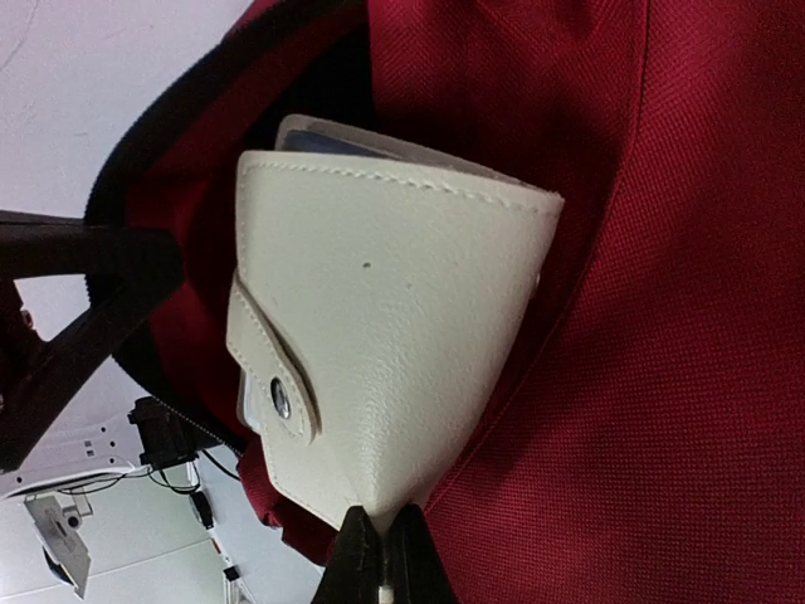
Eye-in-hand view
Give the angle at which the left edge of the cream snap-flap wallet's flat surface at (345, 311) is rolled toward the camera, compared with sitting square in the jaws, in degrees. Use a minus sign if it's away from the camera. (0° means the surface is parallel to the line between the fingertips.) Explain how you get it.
Normal (right, down, forward): [-0.53, 0.14, -0.84]
Line between the fingertips: [1.00, -0.01, 0.02]
Result: -33
